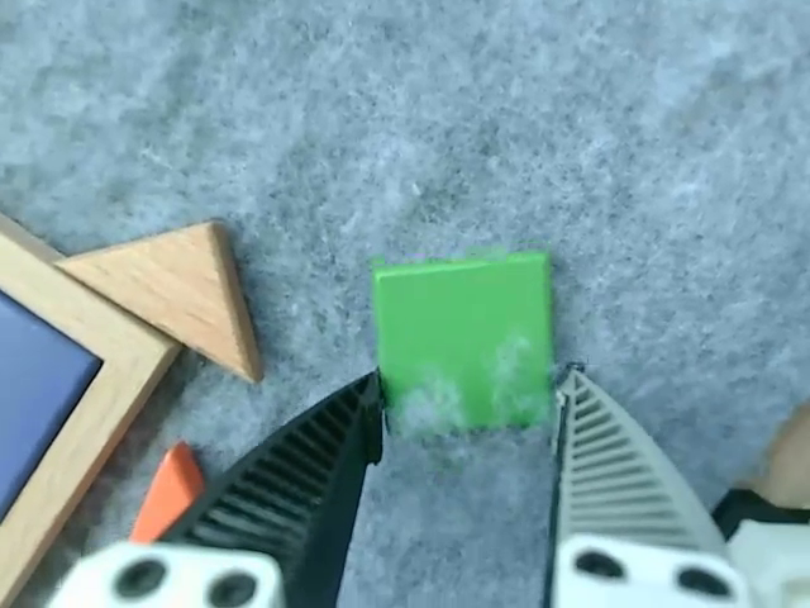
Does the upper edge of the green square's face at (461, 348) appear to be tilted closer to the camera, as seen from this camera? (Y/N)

Y

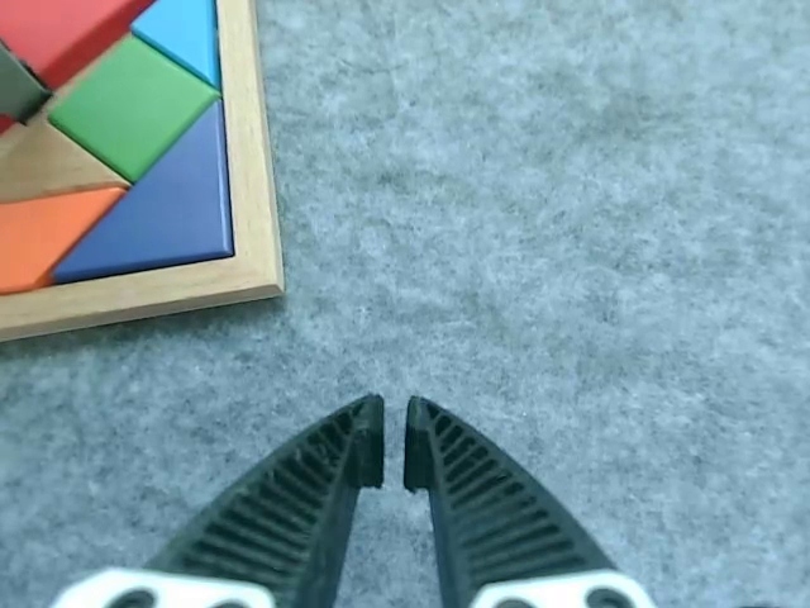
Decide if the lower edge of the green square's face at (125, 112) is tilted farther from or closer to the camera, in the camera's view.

closer

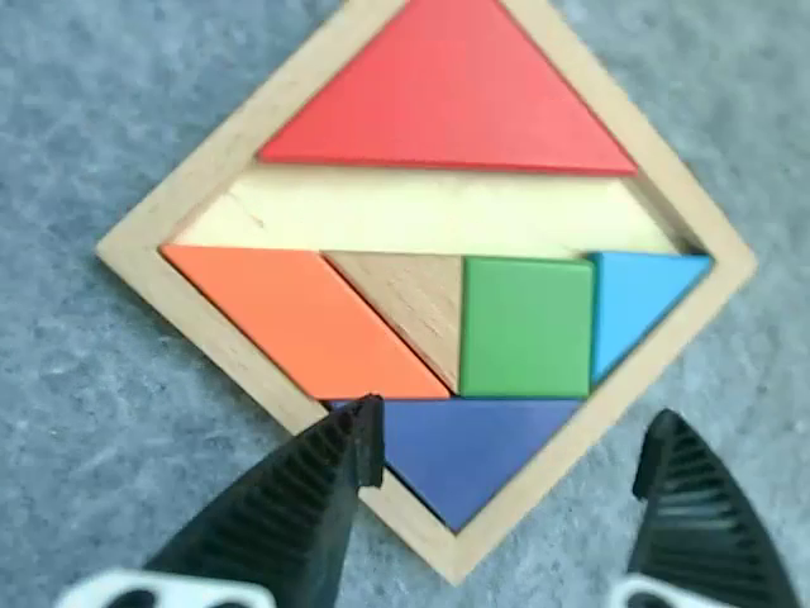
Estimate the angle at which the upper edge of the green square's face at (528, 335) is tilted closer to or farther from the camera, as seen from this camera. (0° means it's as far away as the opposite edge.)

closer by 7°

